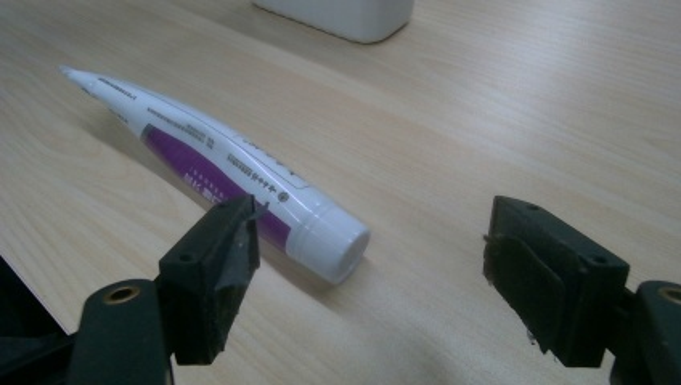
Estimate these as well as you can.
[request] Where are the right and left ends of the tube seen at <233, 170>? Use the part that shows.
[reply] <361, 257> and <68, 59>
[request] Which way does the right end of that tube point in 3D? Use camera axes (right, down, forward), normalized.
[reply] x=0.80, y=0.49, z=-0.36
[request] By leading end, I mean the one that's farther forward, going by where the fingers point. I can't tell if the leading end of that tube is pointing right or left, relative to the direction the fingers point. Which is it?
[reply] Left
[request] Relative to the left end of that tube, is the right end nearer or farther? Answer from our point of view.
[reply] Nearer
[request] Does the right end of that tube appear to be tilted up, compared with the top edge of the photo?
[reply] No
